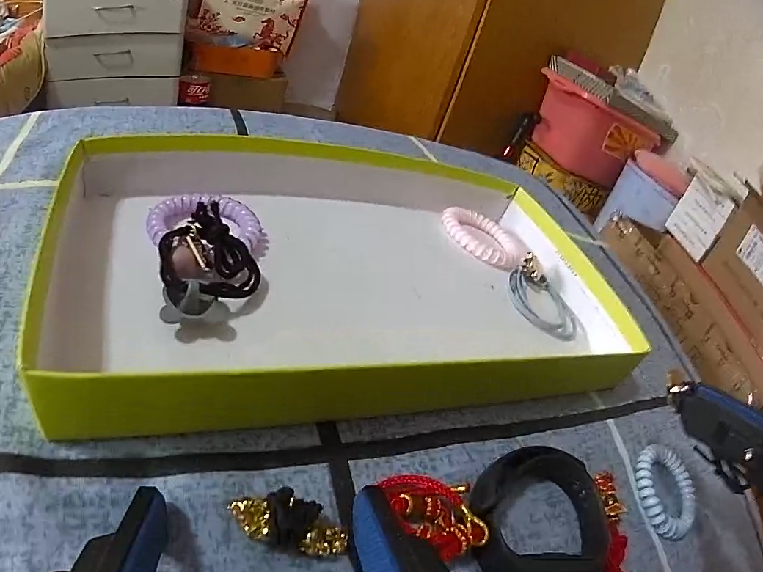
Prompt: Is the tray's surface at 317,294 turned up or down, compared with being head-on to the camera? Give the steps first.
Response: Normal (right, down, forward): [0.35, -0.73, -0.59]
Result: Up.

